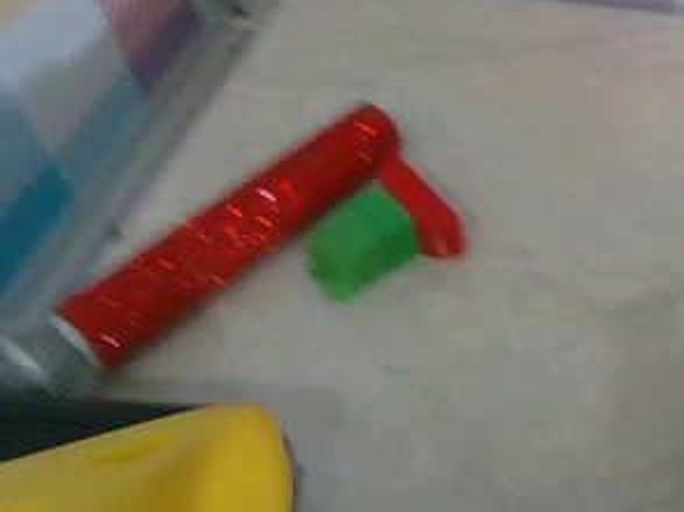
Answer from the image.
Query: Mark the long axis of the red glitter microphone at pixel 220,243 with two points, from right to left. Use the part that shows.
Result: 393,122 and 6,392
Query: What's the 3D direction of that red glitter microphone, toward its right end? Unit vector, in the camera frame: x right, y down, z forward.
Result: [0.74, -0.61, 0.30]
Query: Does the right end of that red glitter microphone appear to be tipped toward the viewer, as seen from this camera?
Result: no
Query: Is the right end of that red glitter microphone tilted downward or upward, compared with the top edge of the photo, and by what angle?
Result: 35° up
